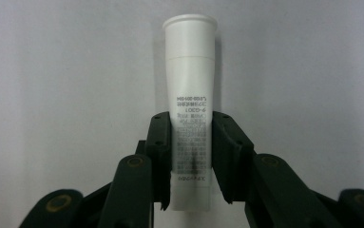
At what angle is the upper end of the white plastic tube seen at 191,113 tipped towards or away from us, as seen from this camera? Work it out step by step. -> Ends: upper 190,14; lower 191,211
Axis, lower to upper (right, down, forward): [-0.01, -0.99, -0.12]
Result: 8° towards us
